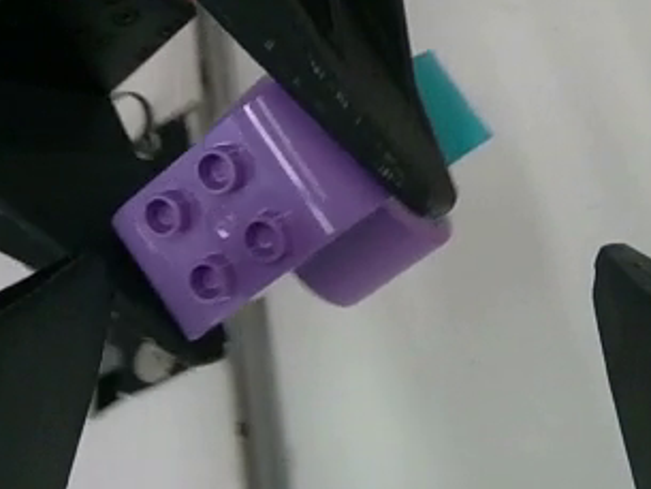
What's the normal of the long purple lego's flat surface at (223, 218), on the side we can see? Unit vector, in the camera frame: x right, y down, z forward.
[-0.39, 0.28, -0.88]
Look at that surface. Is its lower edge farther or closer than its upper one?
farther
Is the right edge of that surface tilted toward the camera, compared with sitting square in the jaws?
yep
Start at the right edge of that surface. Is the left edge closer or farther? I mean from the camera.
farther
